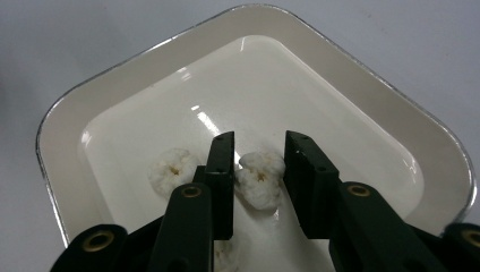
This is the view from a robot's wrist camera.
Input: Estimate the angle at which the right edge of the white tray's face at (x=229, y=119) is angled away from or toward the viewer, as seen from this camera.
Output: toward the viewer by 6 deg
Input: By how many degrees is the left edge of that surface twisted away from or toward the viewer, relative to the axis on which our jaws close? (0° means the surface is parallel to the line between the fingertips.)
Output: away from the viewer by 4 deg
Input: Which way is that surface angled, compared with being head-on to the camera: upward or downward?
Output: upward
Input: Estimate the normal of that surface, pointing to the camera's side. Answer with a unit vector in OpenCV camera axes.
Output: x=-0.05, y=-0.48, z=-0.88
